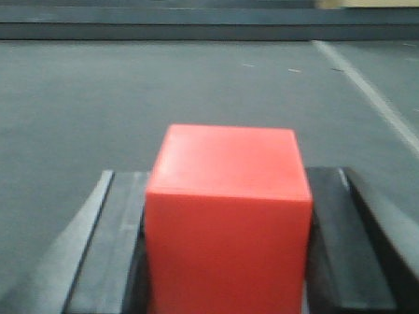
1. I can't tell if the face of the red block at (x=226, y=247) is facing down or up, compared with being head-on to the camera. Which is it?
down
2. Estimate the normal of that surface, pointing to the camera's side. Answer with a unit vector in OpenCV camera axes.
(-0.02, 0.51, -0.86)
